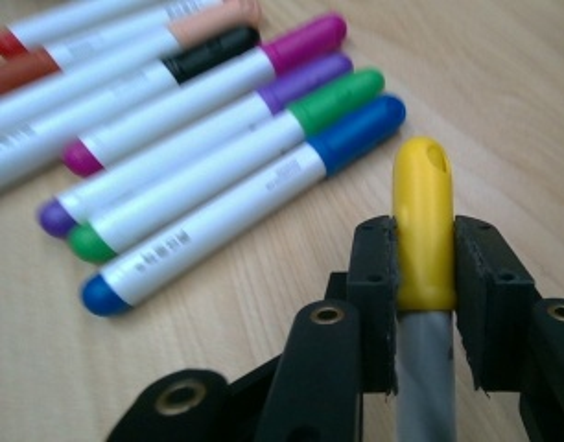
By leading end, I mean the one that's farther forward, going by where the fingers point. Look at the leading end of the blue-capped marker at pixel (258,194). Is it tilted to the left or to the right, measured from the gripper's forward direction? Right.
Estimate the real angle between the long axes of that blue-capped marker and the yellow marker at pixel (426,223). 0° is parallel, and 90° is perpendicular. 47 degrees.
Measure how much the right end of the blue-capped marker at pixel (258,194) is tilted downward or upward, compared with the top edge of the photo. 32 degrees up.
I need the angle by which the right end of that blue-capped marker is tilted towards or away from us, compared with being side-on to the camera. 11 degrees away.
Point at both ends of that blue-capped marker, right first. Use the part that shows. (402,103) and (84,305)
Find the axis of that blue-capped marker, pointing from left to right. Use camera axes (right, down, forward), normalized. (0.81, -0.57, 0.17)
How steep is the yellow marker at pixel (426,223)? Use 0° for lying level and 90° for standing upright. 5 degrees.
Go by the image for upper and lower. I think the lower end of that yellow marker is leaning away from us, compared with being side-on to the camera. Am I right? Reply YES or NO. NO
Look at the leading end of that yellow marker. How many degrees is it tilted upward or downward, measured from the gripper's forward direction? 47 degrees up.
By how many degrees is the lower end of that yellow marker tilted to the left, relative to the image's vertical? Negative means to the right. -1
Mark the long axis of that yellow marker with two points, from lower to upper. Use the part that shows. (427,310) and (424,136)
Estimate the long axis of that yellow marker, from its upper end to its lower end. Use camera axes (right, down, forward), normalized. (-0.13, 0.90, -0.41)
